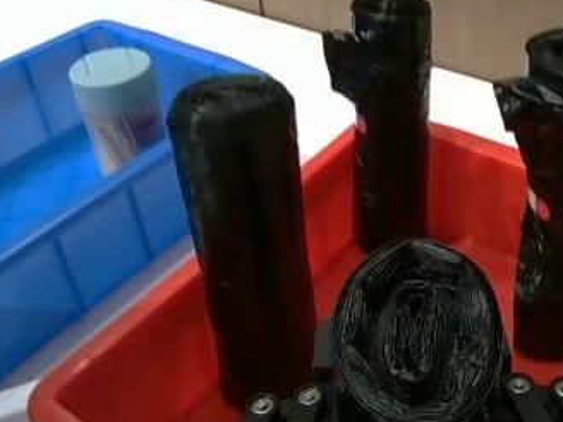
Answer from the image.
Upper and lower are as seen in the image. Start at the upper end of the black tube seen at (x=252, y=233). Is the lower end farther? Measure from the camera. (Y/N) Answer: Y
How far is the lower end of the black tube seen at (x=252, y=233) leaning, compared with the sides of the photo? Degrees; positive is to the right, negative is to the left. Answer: 7
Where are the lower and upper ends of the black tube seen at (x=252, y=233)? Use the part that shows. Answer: (x=272, y=399) and (x=233, y=75)
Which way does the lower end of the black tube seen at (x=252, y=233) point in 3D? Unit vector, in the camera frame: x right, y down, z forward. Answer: (0.08, 0.79, 0.61)
